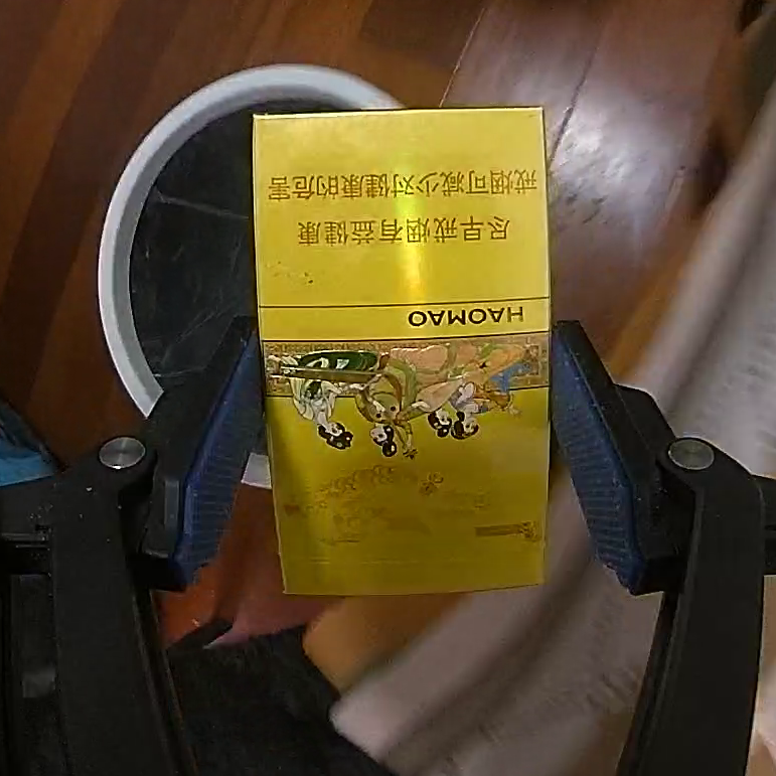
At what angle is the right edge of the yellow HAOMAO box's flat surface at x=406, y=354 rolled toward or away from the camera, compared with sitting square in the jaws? 0 degrees
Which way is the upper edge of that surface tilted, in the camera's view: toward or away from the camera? toward
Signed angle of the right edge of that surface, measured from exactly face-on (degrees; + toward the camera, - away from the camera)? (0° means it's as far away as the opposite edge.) 0
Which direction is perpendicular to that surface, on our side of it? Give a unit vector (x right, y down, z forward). x=-0.03, y=0.26, z=-0.97
